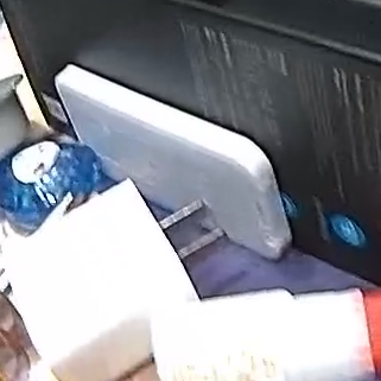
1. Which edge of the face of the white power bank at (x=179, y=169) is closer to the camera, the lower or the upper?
Upper
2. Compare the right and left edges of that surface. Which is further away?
Left
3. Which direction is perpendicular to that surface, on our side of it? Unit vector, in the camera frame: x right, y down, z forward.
[-0.66, 0.63, -0.42]
